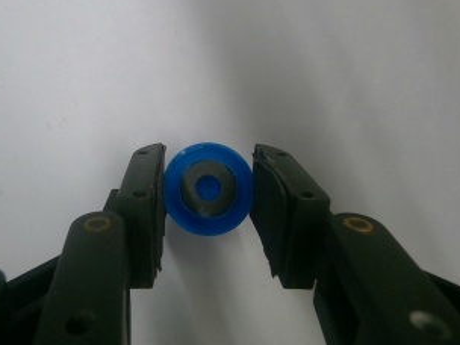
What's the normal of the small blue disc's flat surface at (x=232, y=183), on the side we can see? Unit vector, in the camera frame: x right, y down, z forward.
(0.19, 0.06, -0.98)
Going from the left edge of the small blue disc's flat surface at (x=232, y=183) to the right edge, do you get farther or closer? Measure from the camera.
Farther
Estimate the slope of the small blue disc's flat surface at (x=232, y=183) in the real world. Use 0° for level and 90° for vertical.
11 degrees
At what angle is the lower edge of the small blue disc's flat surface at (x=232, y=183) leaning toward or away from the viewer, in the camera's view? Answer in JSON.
{"direction": "away", "degrees": 6}
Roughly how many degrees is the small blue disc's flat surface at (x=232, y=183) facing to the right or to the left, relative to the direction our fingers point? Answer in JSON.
{"direction": "right", "degrees": 3}
